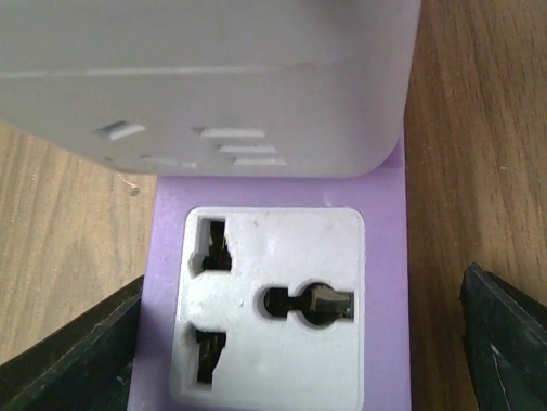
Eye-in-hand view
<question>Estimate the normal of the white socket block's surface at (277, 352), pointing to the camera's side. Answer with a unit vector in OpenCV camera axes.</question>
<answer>(-0.28, -0.17, -0.95)</answer>
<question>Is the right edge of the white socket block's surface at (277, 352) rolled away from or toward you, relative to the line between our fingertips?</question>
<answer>toward</answer>
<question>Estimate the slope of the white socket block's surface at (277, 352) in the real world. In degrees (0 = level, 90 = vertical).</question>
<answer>4 degrees</answer>
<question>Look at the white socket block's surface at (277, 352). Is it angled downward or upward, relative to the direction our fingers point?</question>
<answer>up</answer>
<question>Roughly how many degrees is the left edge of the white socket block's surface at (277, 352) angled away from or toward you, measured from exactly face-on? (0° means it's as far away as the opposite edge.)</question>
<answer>15 degrees away</answer>
